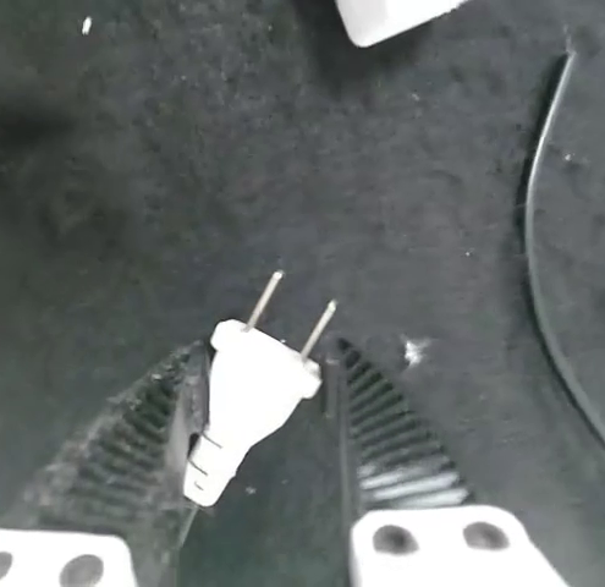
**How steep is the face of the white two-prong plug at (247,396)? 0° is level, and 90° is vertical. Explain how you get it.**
Normal (right, down, forward): (-0.06, 0.11, -0.99)
Up: (0.41, 0.11, -0.91)
Result: 27°

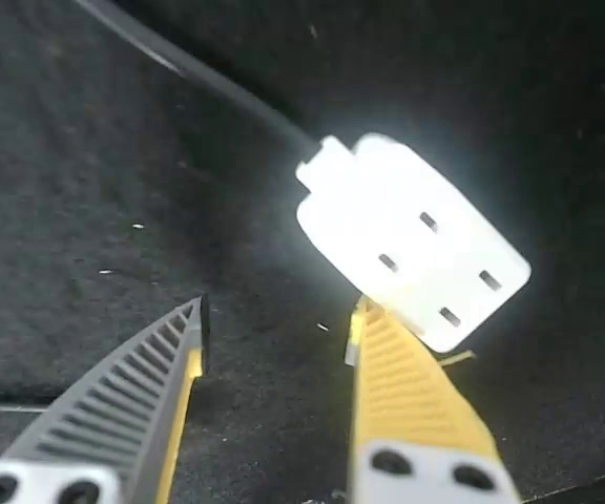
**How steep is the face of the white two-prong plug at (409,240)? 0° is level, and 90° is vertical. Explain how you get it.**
Normal (right, down, forward): (-0.01, 0.42, -0.91)
Up: (0.10, 0.48, -0.87)
Result: 8°

